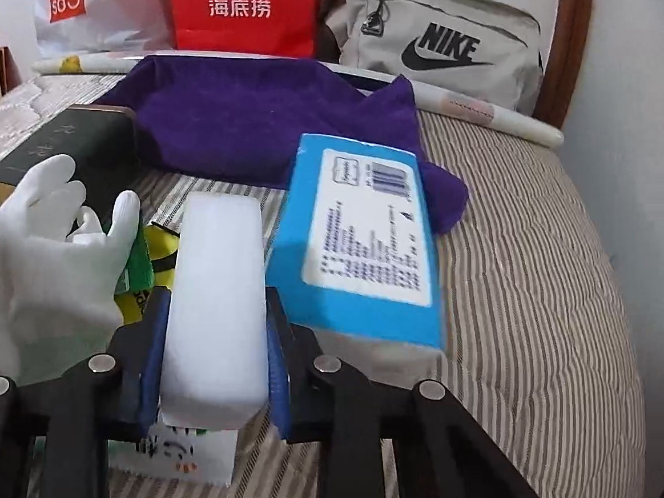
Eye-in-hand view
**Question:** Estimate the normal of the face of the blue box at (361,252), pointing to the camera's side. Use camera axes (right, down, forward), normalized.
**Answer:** x=0.19, y=-0.66, z=-0.73

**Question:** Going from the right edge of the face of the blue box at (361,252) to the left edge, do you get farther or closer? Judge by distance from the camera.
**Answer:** Closer

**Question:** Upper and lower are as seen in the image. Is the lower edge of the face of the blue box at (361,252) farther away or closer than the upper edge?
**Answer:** Closer

